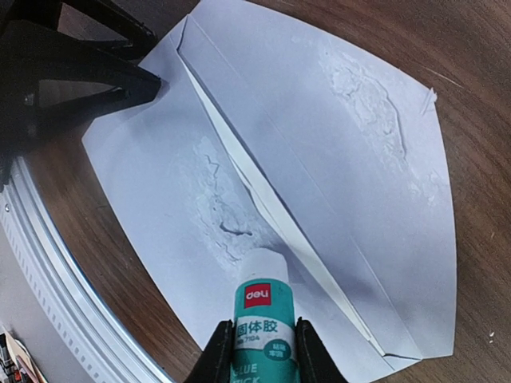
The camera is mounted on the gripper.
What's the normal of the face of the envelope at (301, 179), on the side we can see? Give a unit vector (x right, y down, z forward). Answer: [-0.35, 0.11, -0.93]
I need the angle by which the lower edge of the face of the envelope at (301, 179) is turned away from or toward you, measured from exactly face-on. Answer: away by 4°
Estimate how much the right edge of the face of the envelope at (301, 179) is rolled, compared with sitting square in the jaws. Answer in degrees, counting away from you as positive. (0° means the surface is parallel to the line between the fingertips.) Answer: -19
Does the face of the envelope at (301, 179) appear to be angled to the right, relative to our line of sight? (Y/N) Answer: N
